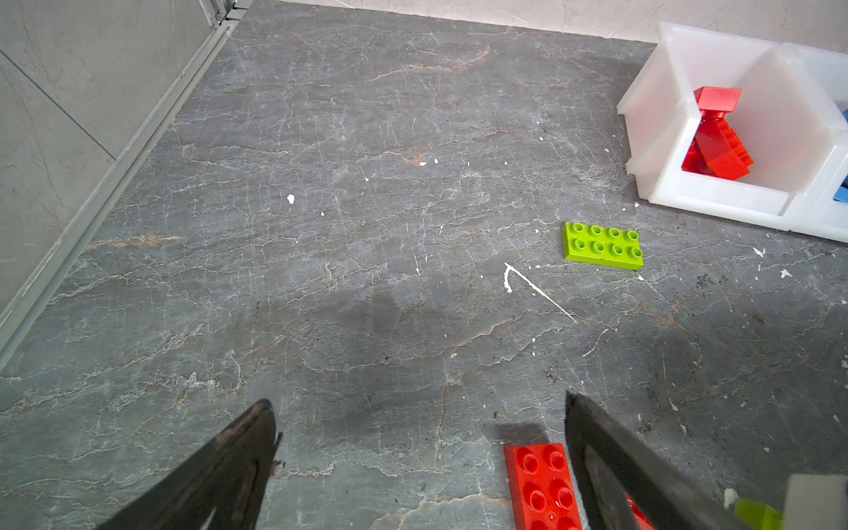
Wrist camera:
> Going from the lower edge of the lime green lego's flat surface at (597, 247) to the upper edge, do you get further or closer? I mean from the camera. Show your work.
Normal (right, down, forward): (0.04, -0.44, -0.90)
Result: Further
